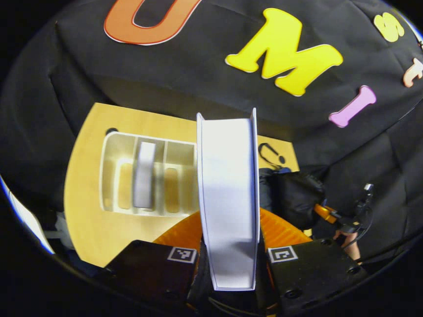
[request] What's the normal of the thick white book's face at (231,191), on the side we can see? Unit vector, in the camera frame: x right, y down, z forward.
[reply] (-0.13, -0.08, -0.99)
